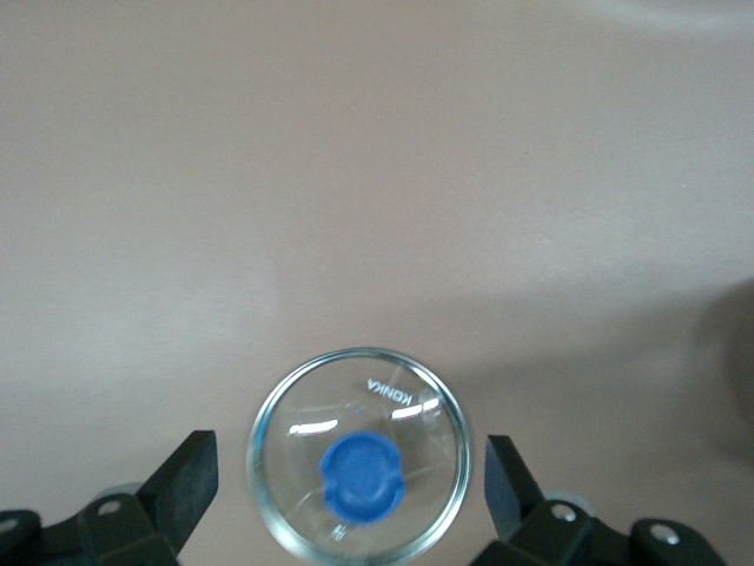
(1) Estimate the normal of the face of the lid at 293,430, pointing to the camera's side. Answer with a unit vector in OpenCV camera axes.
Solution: x=0.04, y=-0.06, z=-1.00
